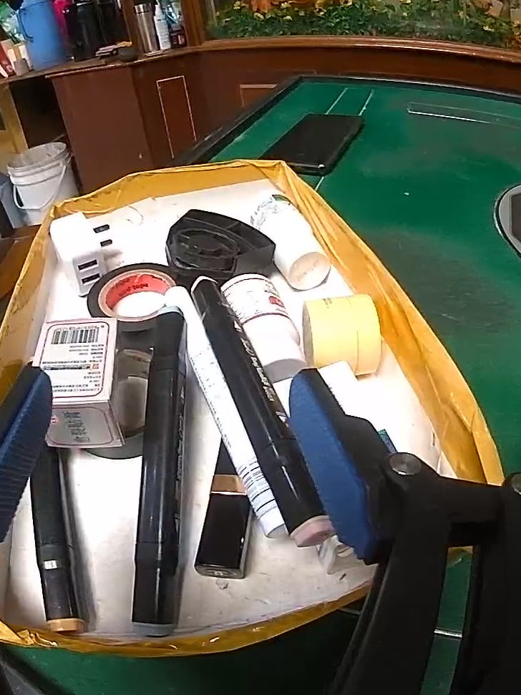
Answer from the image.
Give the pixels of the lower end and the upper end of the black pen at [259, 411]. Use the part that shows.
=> [316, 544] and [200, 277]
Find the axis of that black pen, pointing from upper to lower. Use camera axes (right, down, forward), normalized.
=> (0.33, 0.63, -0.70)
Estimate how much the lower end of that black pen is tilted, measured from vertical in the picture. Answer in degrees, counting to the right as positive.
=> 23
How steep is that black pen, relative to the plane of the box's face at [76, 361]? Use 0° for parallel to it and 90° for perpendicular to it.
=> 8°.
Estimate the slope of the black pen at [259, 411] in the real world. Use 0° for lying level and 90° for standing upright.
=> 5°.
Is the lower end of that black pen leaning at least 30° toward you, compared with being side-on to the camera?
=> Yes.
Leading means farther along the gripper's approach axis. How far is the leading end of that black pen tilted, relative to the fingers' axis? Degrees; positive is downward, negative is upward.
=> -13
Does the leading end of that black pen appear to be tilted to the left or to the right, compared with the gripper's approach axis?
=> Left.
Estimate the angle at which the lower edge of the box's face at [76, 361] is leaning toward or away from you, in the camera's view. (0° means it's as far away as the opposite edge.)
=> 40° toward.
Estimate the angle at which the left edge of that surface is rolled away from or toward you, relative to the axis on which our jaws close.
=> 6° away.
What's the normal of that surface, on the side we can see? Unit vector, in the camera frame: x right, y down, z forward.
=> (0.05, -0.65, -0.76)
